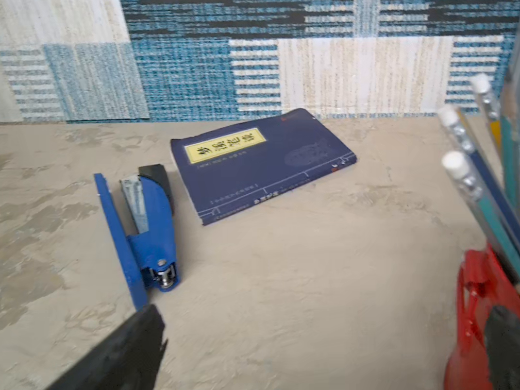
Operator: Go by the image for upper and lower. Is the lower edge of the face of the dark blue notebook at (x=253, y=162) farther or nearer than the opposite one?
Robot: nearer
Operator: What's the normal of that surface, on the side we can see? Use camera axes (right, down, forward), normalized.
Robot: x=-0.08, y=-0.73, z=-0.67
